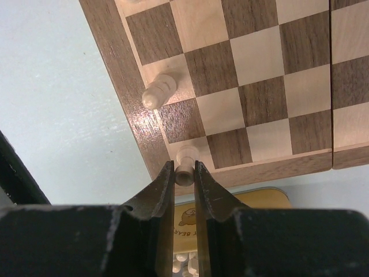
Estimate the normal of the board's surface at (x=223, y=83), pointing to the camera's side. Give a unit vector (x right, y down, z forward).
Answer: x=-0.12, y=0.43, z=-0.89
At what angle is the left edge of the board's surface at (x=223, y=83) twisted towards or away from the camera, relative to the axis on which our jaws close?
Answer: Away by 6°.
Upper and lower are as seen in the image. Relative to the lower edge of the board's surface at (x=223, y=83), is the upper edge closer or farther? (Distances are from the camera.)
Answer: Closer.
